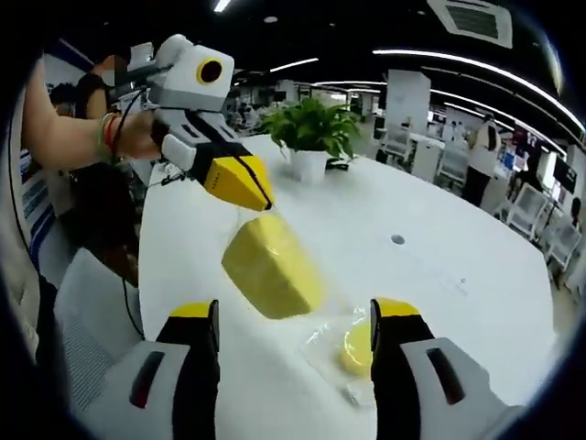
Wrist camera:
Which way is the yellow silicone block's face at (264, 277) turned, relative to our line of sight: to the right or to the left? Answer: Left.
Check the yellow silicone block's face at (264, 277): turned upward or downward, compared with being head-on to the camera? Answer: Down.
